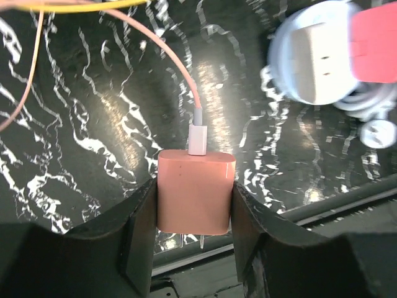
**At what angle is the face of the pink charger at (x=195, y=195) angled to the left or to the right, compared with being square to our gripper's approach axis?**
2° left

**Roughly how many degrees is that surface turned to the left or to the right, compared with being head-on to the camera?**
2° left

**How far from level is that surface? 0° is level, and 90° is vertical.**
14°

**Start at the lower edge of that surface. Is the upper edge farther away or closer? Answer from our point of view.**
closer

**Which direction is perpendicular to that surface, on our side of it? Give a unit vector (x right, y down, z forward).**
(-0.02, 0.17, -0.99)

